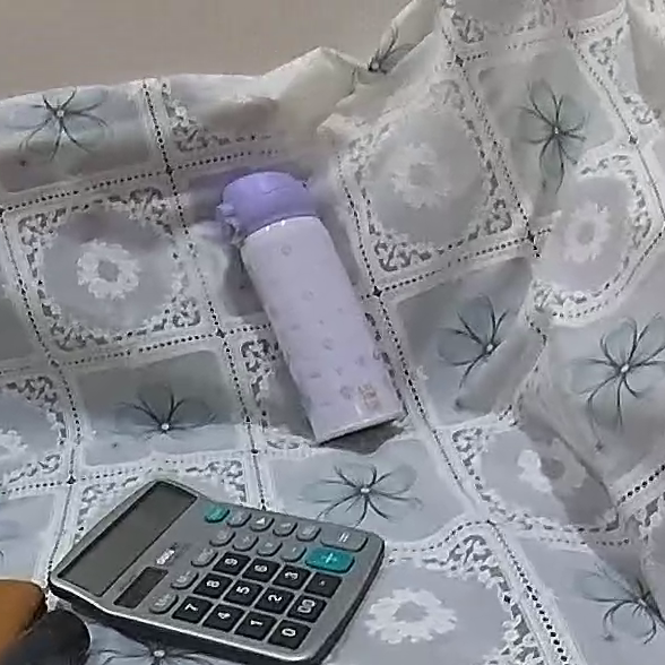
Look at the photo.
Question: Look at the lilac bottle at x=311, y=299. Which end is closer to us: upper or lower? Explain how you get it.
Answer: Ends: upper x=256, y=171; lower x=359, y=430
Axis, lower to upper (right, down, forward): x=-0.32, y=-0.93, z=0.17
Result: lower

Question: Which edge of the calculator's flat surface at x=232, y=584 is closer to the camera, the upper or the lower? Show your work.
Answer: Normal (right, down, forward): x=-0.03, y=-0.95, z=-0.32
Result: lower

